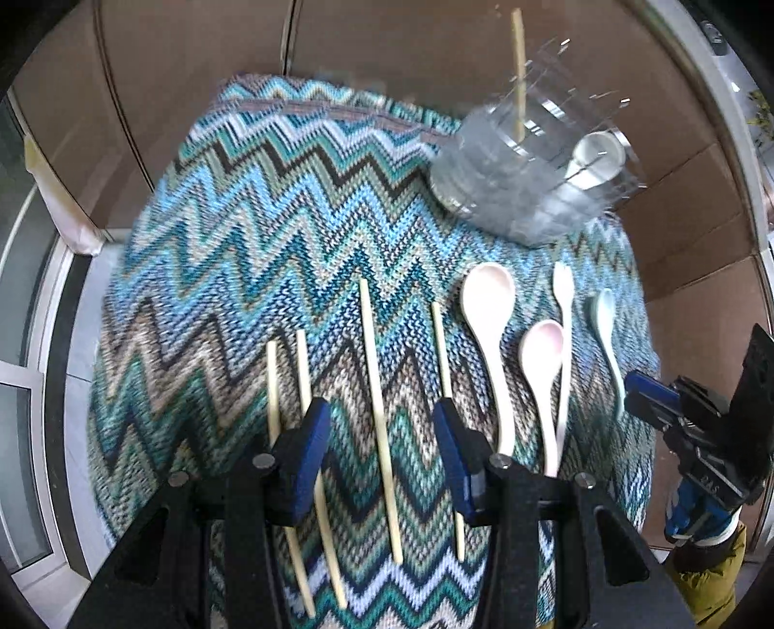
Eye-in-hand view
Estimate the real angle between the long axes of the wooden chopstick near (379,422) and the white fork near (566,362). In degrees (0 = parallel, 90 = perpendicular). 17°
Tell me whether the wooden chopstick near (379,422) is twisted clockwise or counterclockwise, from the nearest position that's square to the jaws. counterclockwise
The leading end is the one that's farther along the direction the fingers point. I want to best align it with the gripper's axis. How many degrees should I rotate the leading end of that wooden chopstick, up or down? turn it down by 63°
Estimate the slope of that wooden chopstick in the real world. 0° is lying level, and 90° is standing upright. 0°
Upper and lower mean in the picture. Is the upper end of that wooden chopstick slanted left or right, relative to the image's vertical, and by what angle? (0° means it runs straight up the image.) left by 7°
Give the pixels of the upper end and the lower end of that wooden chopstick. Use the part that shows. (362,278) and (399,564)
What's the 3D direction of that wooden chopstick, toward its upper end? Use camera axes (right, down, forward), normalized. (-0.12, -0.96, 0.24)
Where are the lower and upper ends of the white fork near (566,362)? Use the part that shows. (556,463) and (562,261)
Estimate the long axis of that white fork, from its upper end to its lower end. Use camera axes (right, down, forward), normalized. (-0.16, 0.94, -0.30)
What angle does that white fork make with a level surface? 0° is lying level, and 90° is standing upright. 2°
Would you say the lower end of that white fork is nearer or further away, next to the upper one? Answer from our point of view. nearer
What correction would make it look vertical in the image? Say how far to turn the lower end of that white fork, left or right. turn it right by 2°
